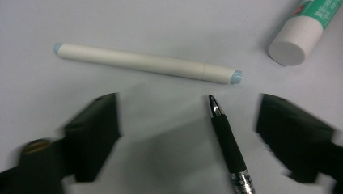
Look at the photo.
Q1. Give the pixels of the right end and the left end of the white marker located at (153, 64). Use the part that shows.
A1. (241, 78) and (54, 48)

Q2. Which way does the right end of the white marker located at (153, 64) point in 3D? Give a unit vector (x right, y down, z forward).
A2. x=0.98, y=0.17, z=-0.08

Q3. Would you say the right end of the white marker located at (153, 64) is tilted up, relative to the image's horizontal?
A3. No

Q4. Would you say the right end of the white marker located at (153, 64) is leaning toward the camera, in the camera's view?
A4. Yes

